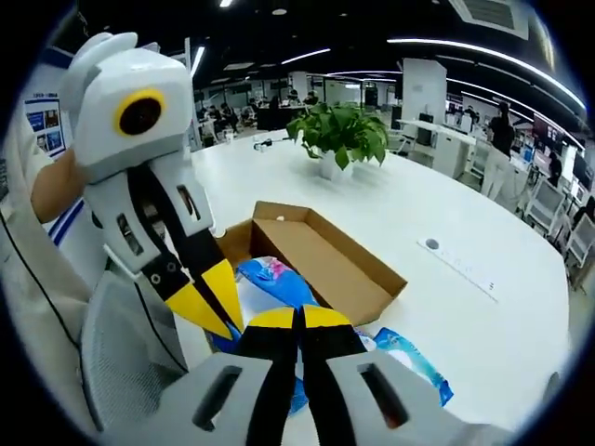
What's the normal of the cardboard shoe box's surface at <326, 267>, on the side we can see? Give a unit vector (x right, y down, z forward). (0.36, -0.87, -0.32)
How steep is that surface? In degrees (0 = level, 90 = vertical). 30 degrees.
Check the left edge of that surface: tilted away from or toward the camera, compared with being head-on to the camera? Toward.
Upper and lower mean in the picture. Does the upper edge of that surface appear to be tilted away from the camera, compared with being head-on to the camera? Yes.
